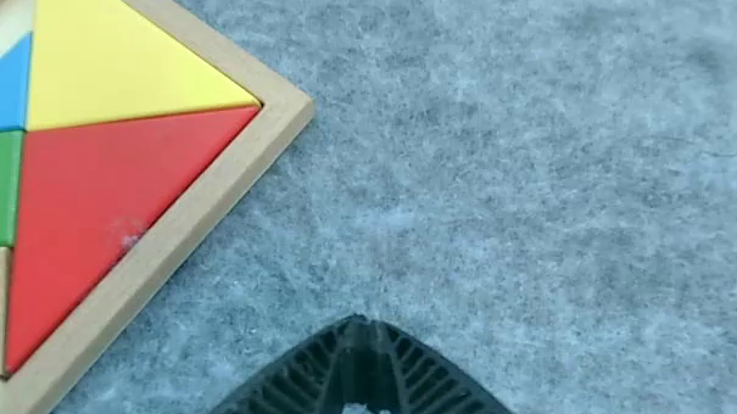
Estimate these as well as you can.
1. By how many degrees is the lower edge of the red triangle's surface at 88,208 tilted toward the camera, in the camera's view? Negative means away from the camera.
22
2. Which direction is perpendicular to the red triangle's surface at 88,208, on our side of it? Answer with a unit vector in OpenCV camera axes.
x=-0.07, y=-0.33, z=-0.94
